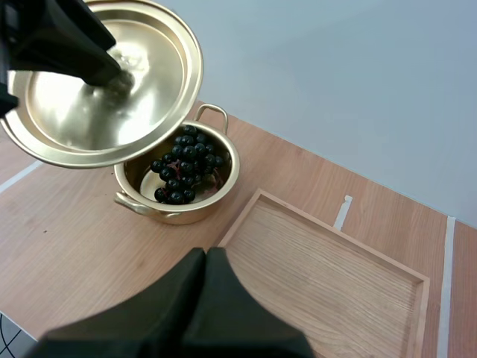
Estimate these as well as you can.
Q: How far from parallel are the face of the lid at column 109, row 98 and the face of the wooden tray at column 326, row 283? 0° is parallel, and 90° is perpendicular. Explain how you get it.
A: Normal (right, down, forward): x=0.07, y=-0.24, z=-0.97
Other normal: x=0.11, y=-0.62, z=-0.78
Result: 24°
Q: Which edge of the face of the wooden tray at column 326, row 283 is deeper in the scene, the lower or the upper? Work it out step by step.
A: Normal (right, down, forward): x=0.11, y=-0.62, z=-0.78
Result: the upper edge
